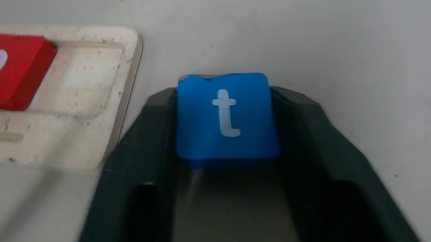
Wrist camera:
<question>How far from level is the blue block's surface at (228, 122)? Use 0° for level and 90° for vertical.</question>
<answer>3 deg</answer>
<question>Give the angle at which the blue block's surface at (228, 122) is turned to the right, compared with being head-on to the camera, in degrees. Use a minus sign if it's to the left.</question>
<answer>3</answer>
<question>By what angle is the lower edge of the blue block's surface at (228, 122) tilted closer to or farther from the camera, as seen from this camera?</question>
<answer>closer to the camera by 25 deg</answer>
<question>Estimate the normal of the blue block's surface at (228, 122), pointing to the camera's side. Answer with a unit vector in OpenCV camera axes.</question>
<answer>x=0.01, y=-0.42, z=-0.91</answer>
